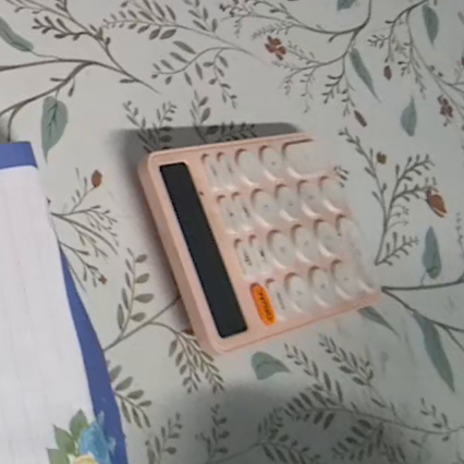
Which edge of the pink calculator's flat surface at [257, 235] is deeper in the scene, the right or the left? Right
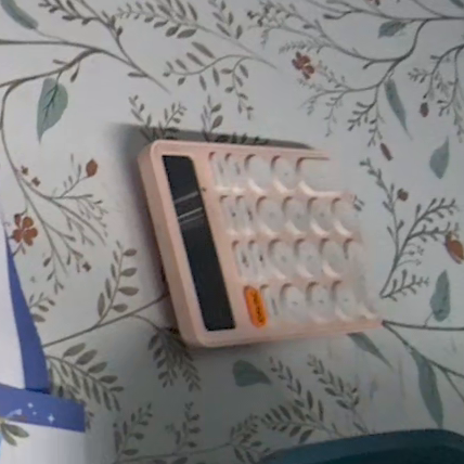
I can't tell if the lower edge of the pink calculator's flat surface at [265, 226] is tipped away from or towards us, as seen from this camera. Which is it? Towards
